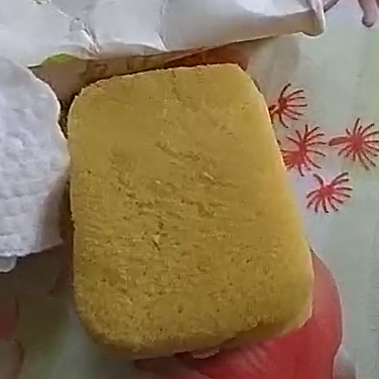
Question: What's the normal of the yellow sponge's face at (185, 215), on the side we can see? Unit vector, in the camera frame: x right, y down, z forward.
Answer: [-0.06, -0.44, -0.90]

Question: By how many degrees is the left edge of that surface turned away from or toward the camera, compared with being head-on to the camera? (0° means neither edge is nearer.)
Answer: Away by 4 degrees

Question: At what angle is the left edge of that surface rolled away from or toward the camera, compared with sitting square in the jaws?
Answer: Away by 2 degrees

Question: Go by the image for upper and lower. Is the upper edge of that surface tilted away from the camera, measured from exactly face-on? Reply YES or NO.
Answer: YES

